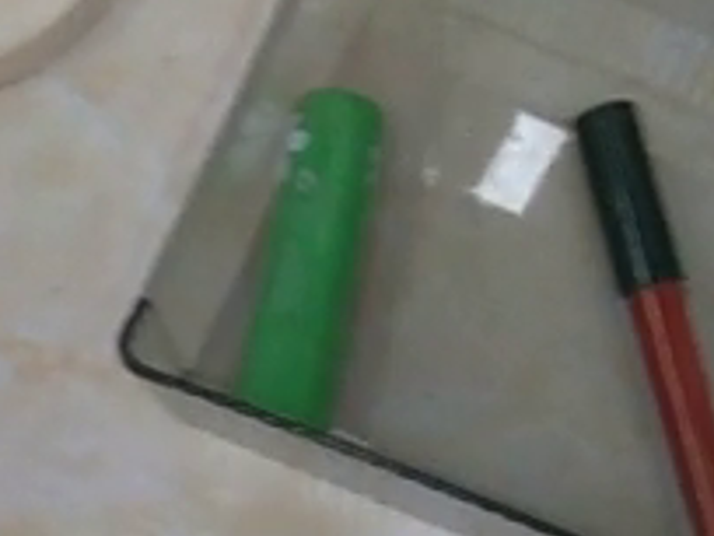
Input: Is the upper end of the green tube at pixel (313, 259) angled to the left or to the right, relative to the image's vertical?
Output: right
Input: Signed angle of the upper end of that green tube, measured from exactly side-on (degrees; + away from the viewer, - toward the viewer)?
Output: 14
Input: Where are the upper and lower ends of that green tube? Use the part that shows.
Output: (349, 91) and (278, 421)
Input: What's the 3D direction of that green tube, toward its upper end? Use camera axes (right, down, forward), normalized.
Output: [0.20, -0.95, 0.24]
